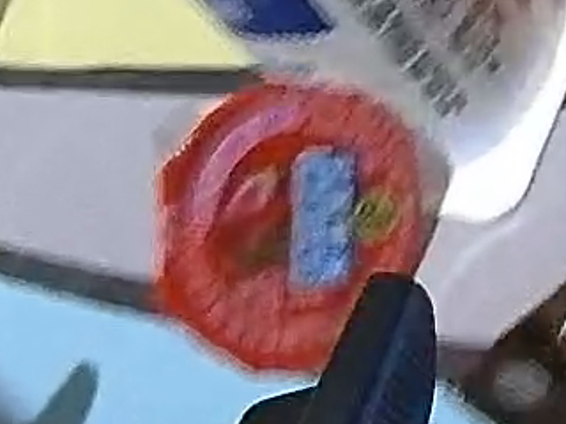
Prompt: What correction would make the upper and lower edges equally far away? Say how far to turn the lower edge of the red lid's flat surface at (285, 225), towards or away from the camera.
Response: turn it towards the camera by 17°

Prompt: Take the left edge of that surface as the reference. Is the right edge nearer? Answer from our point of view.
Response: no

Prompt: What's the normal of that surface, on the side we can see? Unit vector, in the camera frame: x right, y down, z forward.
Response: (0.40, 0.26, -0.88)

